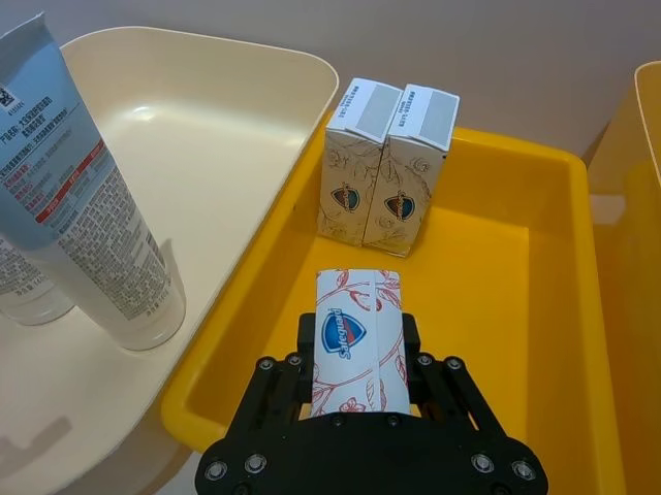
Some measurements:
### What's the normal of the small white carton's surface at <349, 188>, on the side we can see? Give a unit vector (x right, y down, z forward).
x=-0.30, y=0.74, z=-0.61

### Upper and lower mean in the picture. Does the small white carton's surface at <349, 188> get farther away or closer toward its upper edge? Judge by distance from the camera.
Closer.

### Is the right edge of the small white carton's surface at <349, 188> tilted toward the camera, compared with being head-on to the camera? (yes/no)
Yes.

